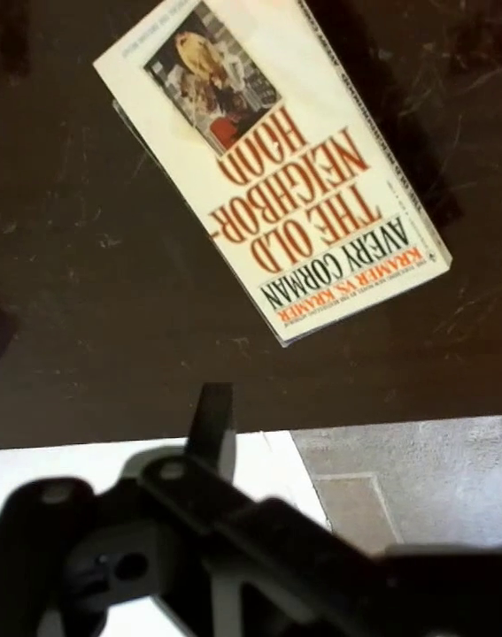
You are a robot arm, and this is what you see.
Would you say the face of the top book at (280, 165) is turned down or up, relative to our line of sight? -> Down
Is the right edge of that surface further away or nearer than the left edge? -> Nearer
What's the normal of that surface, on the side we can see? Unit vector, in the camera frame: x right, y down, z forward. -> (-0.37, 0.46, -0.81)
